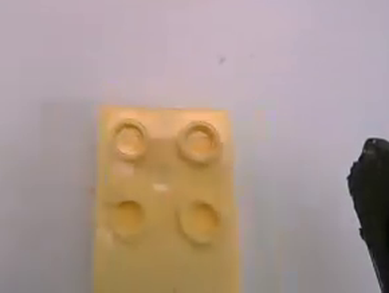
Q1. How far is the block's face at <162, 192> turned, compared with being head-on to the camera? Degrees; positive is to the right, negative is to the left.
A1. 0

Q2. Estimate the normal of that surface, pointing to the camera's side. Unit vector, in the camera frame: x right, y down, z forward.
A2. (0.05, -0.03, -1.00)

